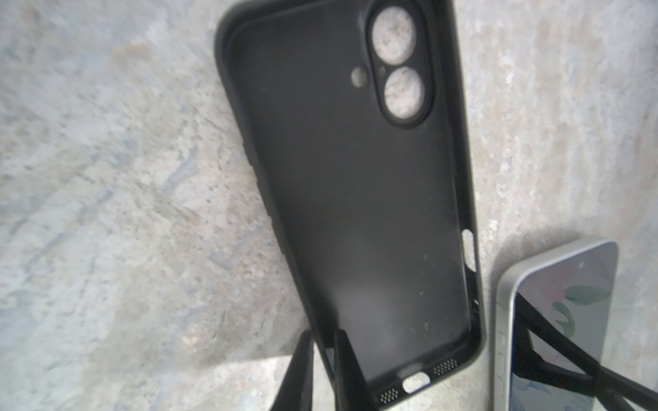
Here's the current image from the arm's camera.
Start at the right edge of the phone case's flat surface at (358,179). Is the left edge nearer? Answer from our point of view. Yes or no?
yes
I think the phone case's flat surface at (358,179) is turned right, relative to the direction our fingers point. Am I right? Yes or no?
yes
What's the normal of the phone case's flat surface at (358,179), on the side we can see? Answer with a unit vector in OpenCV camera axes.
x=0.25, y=0.16, z=-0.95
